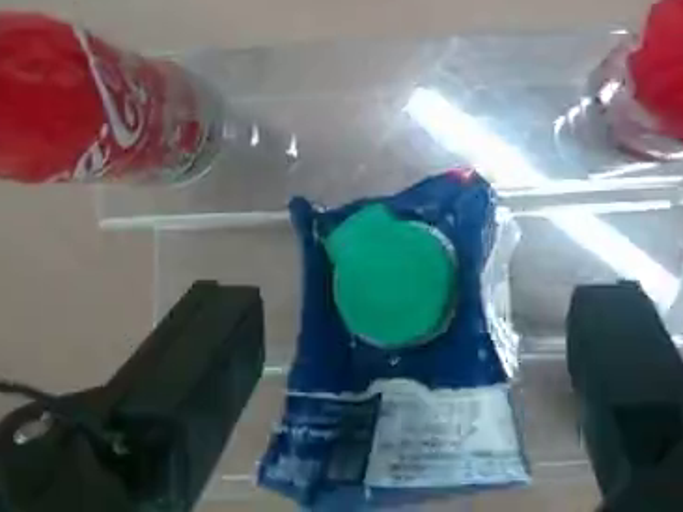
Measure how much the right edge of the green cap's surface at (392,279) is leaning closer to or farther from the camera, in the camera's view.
6 degrees closer.
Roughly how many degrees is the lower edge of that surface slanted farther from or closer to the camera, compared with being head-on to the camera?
3 degrees closer.
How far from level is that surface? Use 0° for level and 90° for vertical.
10 degrees.
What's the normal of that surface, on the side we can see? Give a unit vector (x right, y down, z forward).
x=-0.17, y=-0.08, z=-0.98
